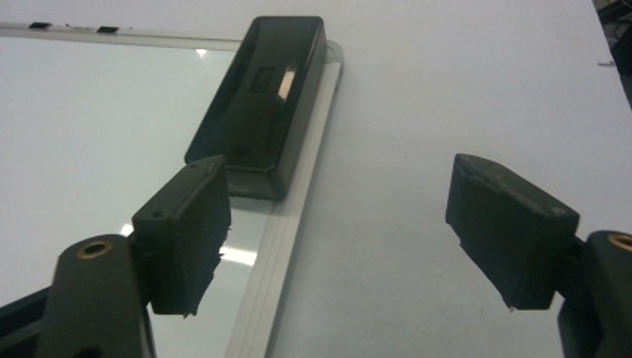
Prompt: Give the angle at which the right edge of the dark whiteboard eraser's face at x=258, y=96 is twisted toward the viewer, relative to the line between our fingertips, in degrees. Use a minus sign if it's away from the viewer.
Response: 4

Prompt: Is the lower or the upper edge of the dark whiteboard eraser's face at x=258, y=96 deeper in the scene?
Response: Upper

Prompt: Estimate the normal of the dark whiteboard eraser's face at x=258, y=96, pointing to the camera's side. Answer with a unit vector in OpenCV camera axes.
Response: [-0.06, -0.51, -0.86]

